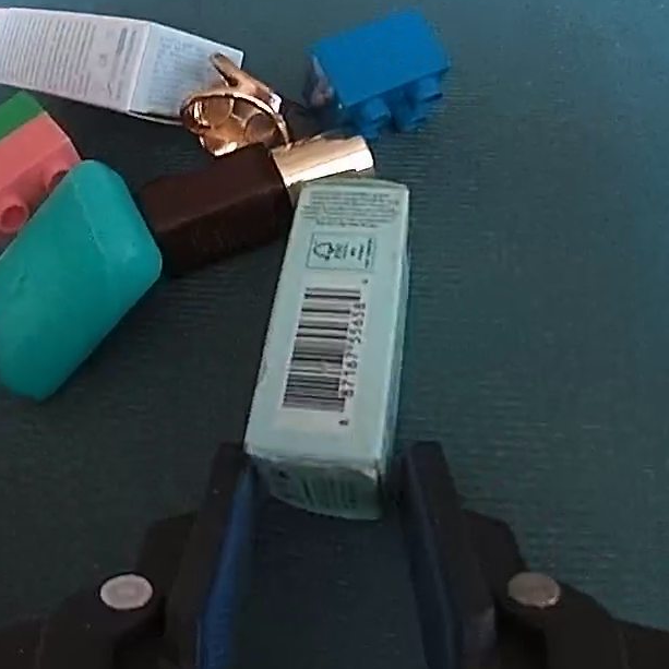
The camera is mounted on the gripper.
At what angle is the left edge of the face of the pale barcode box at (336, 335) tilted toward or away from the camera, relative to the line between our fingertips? away from the camera by 6°
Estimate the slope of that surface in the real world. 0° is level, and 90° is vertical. 4°
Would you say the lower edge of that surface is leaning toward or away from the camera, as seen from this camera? toward the camera
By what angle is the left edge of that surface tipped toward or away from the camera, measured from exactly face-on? away from the camera by 6°
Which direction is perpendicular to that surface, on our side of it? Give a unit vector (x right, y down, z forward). (-0.09, -0.51, -0.86)
